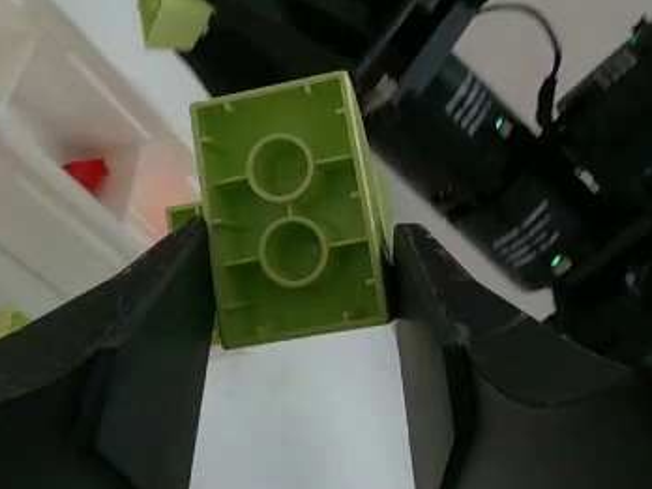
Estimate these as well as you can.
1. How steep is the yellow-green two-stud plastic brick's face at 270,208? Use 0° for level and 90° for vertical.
74°
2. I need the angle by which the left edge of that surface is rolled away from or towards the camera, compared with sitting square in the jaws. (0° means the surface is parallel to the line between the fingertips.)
5° away from the camera
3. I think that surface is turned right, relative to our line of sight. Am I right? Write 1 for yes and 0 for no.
0
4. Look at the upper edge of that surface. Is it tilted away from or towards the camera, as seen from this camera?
away from the camera
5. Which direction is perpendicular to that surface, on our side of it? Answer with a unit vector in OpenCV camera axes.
x=-0.11, y=-0.10, z=-0.99
